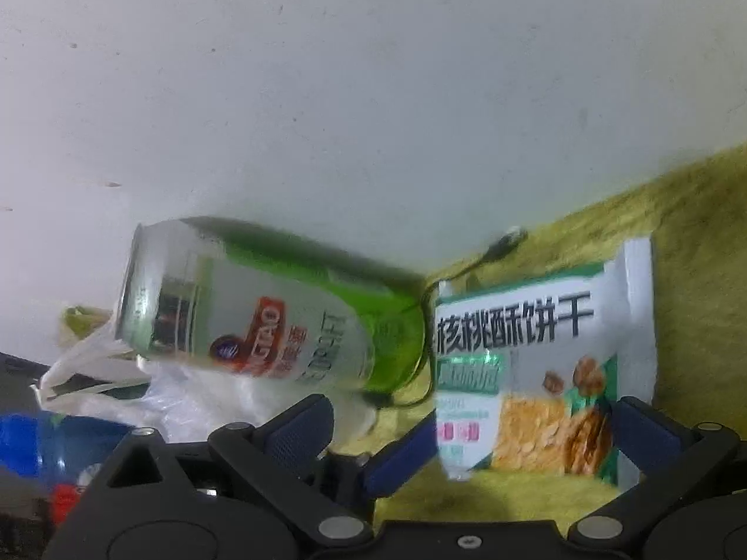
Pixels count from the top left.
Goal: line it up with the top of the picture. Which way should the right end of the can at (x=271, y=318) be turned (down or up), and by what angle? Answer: Turn it up by 12°
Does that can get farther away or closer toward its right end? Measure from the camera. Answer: Farther away
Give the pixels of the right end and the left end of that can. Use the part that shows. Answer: (x=424, y=348) and (x=122, y=283)
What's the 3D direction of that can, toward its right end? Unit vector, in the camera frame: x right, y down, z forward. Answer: (0.82, 0.24, 0.53)
